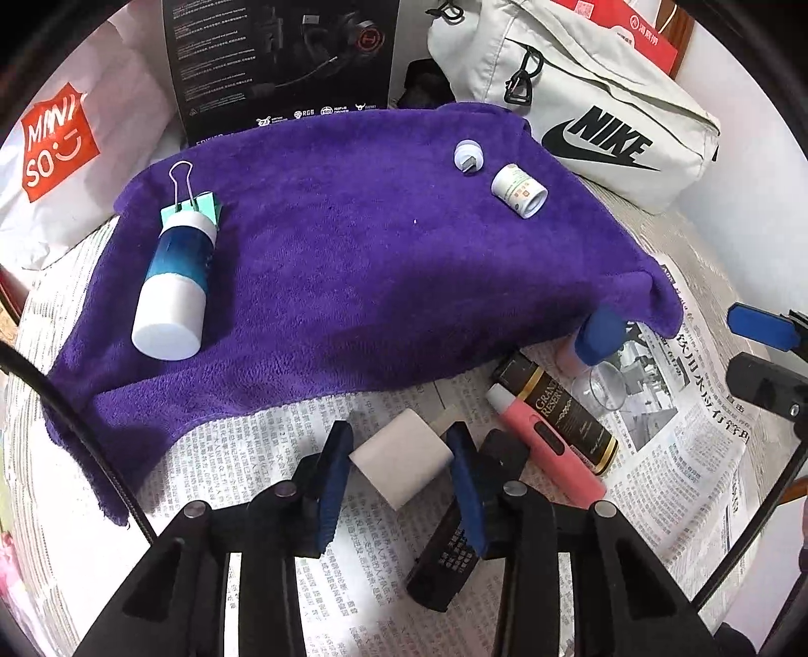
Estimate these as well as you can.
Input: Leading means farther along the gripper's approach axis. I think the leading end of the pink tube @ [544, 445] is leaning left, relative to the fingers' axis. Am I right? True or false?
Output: true
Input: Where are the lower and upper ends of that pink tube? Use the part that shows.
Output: [595, 504] and [491, 387]
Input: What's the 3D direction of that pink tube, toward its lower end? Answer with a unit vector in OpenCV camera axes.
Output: x=0.65, y=0.68, z=-0.34
